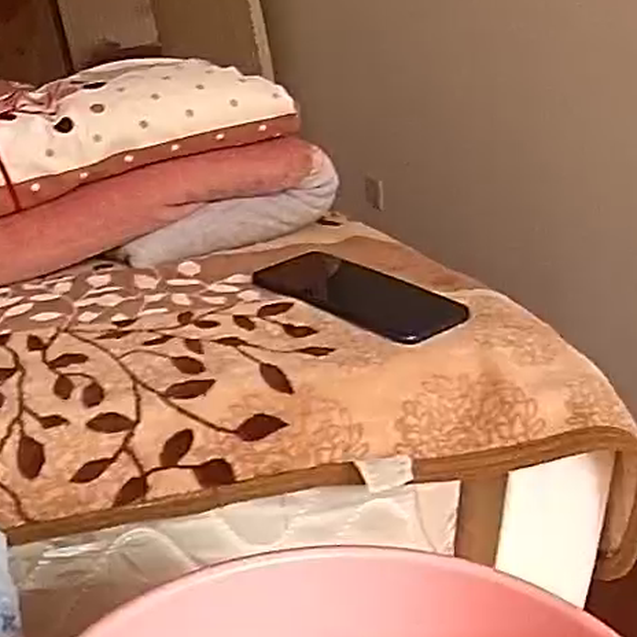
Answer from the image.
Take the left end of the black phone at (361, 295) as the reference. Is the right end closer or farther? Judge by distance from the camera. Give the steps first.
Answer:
Ends: right (466, 334); left (255, 262)
Axis, left to right (right, down, forward): (0.77, 0.24, -0.59)
Result: Closer.
